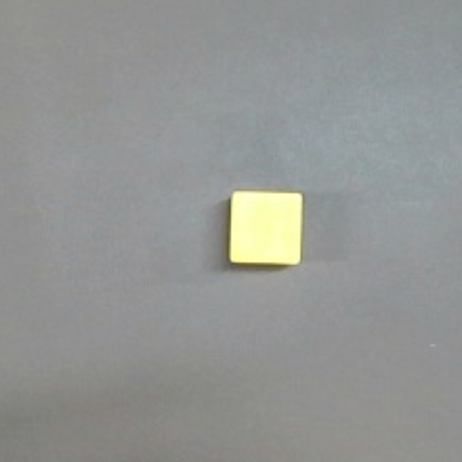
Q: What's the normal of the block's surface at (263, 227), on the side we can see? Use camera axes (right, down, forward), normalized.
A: x=0.00, y=-0.03, z=-1.00
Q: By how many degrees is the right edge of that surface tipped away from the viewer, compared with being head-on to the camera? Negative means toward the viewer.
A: 2
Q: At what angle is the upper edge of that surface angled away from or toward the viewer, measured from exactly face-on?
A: 2 deg away
